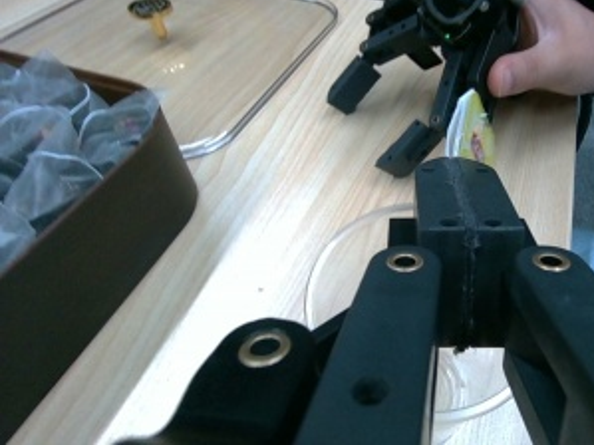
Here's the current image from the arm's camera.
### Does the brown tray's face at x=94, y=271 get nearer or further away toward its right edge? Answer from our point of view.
further away

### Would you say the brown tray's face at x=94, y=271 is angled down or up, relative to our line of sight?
down

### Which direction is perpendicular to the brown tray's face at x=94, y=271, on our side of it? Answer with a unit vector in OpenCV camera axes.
x=0.89, y=0.26, z=-0.38

